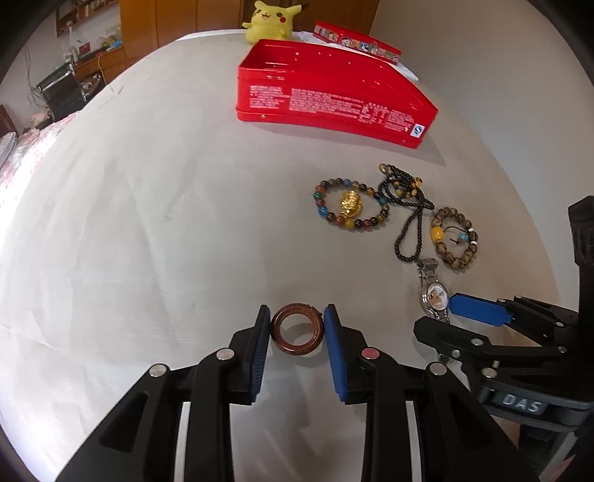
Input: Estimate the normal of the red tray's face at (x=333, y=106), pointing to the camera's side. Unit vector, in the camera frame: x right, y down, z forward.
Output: (0.04, 0.85, -0.52)
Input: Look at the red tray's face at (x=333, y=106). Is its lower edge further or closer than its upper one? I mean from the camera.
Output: Further.
